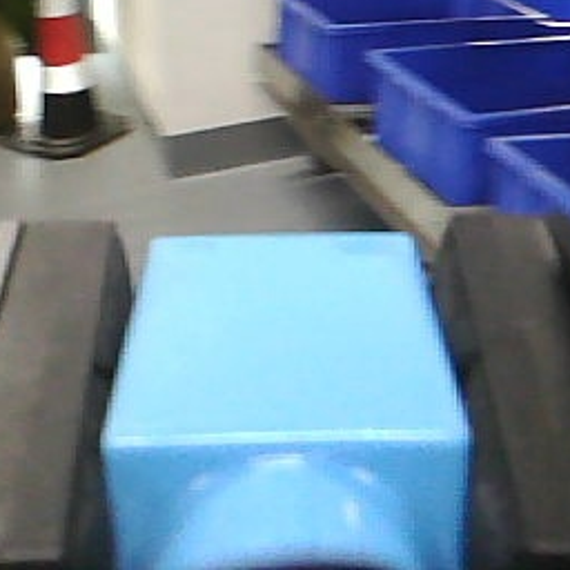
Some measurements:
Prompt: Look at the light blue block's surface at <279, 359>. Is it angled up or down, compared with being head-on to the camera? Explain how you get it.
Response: Normal (right, down, forward): (0.01, -0.84, -0.55)
Result: up

